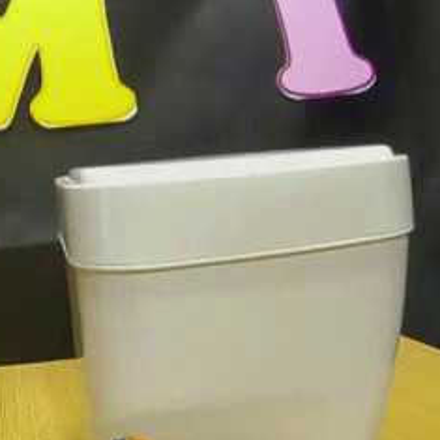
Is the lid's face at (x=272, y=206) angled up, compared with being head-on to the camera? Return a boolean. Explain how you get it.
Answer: Normal (right, down, forward): (0.30, 0.16, -0.94)
Result: false
